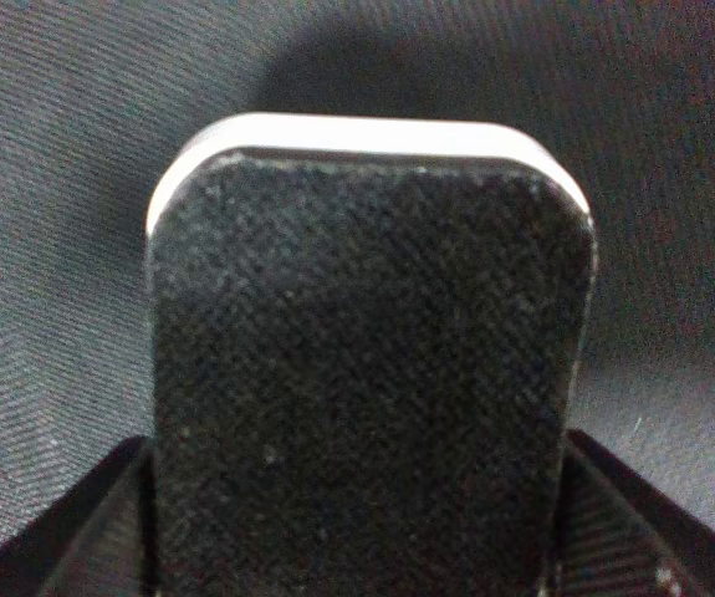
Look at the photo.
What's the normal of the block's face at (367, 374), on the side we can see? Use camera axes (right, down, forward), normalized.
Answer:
[0.04, 0.26, -0.96]
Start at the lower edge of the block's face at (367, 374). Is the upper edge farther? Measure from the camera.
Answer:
No
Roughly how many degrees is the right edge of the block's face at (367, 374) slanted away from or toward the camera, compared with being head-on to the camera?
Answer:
Away by 3°
